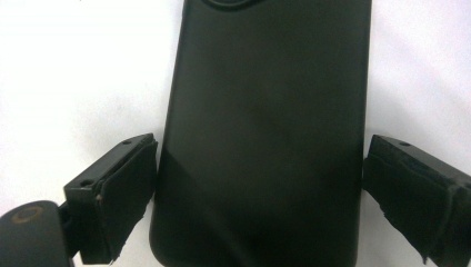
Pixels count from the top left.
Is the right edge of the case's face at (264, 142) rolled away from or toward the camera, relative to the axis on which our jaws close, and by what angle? 3 degrees toward
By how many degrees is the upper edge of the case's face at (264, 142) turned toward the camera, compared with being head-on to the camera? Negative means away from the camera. -2
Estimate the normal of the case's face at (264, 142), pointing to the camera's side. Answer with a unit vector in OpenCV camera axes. (-0.04, -0.07, -1.00)
